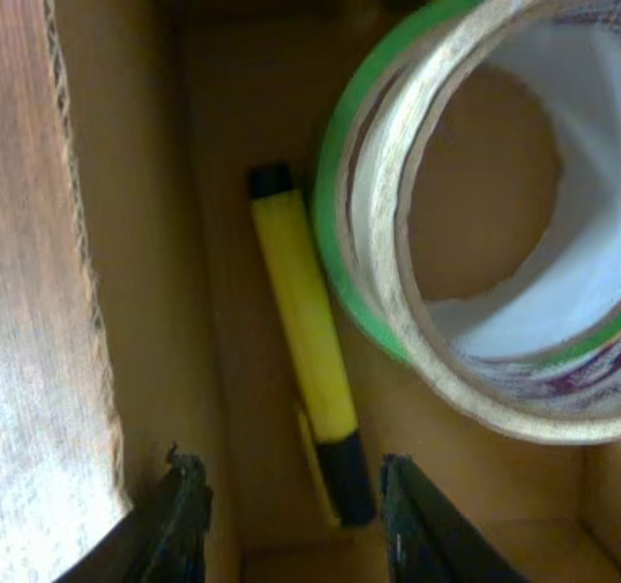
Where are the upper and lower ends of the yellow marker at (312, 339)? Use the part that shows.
(270, 165) and (356, 525)
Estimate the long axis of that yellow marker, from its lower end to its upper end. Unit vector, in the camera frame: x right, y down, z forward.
(-0.22, -0.94, -0.26)
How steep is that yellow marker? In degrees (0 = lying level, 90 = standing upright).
0 degrees
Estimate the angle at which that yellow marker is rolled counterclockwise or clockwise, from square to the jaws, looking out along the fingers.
14 degrees counterclockwise
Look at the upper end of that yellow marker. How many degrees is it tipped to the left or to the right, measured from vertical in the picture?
13 degrees to the left
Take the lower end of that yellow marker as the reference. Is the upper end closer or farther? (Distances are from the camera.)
closer
